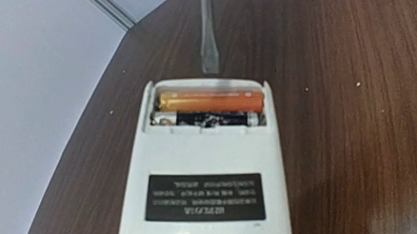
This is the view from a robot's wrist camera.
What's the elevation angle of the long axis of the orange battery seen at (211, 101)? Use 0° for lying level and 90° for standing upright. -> 41 degrees
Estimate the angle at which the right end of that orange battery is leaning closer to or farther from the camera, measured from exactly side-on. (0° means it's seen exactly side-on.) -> farther by 1 degree
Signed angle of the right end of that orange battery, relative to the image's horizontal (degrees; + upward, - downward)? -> -1
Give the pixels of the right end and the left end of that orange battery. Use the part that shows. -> (263, 102) and (159, 101)
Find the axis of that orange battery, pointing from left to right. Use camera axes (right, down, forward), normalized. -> x=1.00, y=0.01, z=0.00
